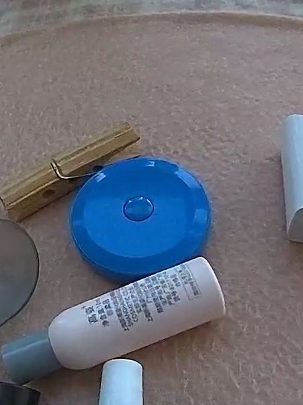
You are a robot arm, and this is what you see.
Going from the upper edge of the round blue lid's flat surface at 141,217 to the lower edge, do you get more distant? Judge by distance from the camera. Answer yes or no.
No.
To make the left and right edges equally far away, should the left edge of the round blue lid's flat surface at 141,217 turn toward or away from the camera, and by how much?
Turn it 7° toward the camera.
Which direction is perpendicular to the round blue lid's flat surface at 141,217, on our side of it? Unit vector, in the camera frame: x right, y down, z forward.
x=-0.09, y=-0.55, z=-0.83
